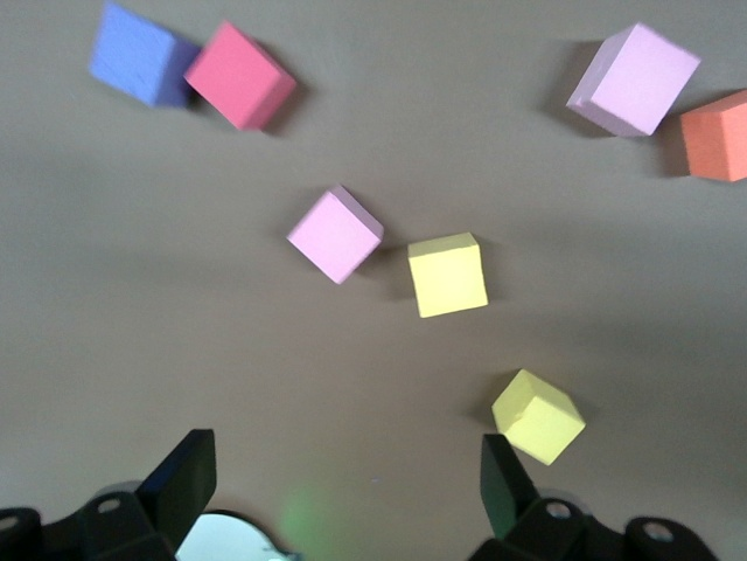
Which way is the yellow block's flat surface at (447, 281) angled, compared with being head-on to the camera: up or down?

Down

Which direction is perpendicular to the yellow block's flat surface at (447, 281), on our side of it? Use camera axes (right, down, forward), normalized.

[-0.07, 0.30, -0.95]

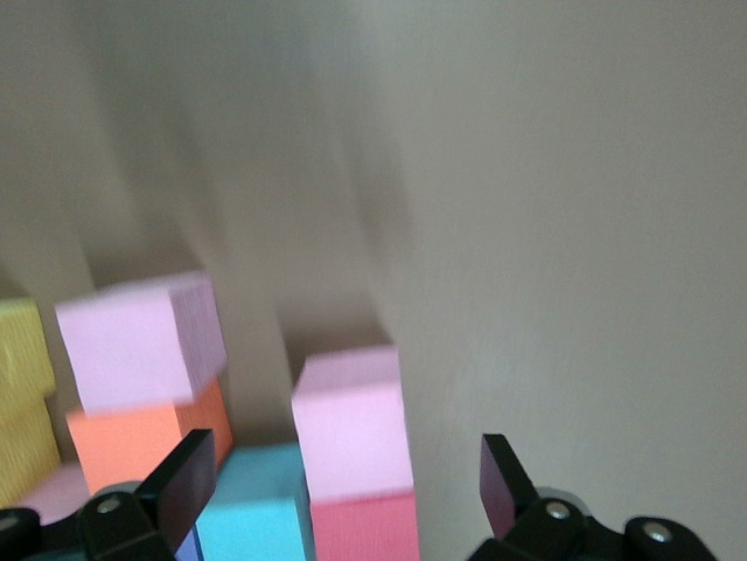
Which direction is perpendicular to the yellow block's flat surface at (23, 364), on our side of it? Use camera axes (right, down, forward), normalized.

[1.00, -0.09, -0.03]

